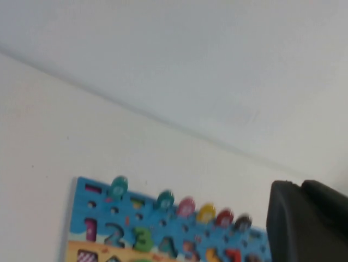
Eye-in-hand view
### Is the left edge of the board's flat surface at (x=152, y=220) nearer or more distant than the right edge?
Nearer.

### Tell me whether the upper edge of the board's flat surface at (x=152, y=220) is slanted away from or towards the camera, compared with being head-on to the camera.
Away from the camera.

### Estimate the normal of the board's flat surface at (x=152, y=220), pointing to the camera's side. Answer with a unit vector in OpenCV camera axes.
[0.48, -0.77, -0.41]

